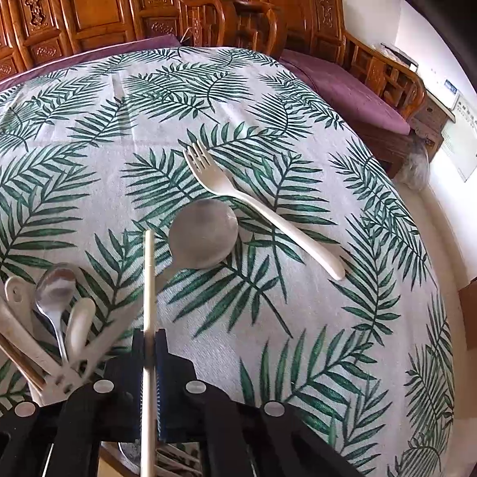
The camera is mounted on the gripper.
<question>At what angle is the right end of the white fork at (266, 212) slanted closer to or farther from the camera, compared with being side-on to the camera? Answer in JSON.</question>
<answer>{"direction": "closer", "degrees": 11}</answer>
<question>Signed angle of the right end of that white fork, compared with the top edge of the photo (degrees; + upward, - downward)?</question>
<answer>-35</answer>
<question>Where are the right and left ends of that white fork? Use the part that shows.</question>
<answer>(344, 276) and (178, 159)</answer>
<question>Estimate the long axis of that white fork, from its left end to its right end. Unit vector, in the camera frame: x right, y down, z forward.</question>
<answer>x=0.79, y=0.58, z=-0.20</answer>
